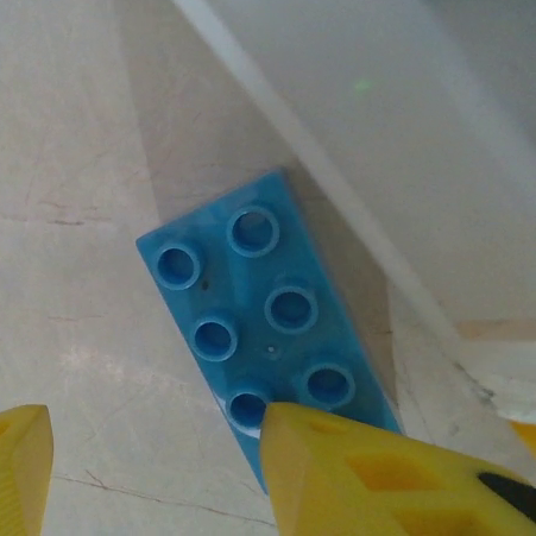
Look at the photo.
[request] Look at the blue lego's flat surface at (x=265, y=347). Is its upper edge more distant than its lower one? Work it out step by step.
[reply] Normal (right, down, forward): (-0.09, 0.24, -0.97)
Result: No.
